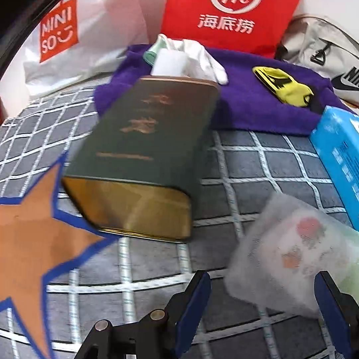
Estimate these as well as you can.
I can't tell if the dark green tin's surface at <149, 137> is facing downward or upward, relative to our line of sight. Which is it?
Upward.
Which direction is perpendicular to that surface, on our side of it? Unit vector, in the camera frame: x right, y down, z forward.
x=0.01, y=-0.64, z=-0.77
